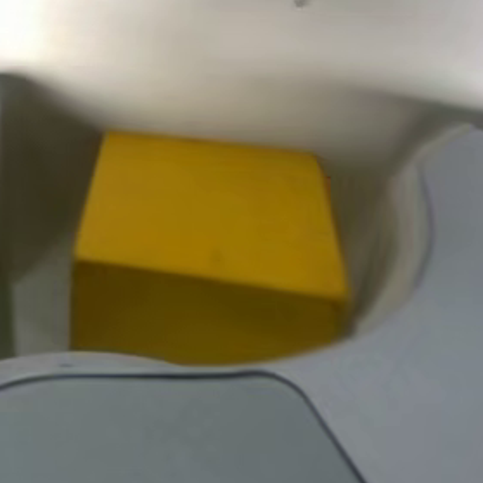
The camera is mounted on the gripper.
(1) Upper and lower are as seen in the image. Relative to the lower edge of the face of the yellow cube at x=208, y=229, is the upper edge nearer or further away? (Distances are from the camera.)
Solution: further away
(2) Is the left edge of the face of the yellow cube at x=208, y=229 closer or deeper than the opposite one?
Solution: closer
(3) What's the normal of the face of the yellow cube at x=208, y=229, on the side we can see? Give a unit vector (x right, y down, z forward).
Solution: [0.17, -0.74, -0.65]
